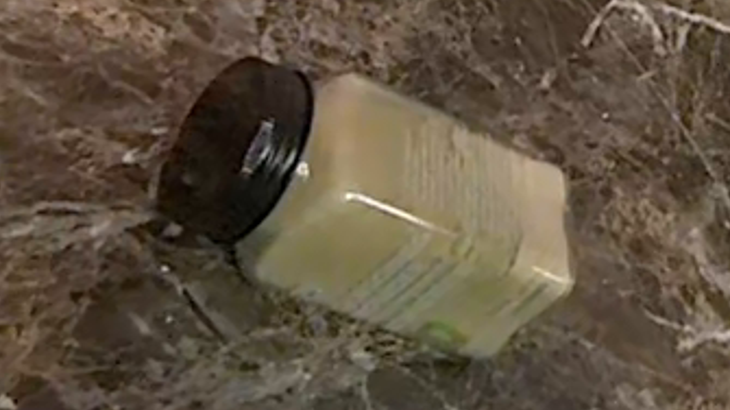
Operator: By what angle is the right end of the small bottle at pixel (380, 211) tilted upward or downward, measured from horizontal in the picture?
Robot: 25 degrees down
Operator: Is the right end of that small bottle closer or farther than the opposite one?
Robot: farther
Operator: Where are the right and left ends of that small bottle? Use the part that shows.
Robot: (566, 296) and (184, 121)
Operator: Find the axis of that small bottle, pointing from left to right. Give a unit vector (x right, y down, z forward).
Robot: [0.80, 0.38, 0.46]
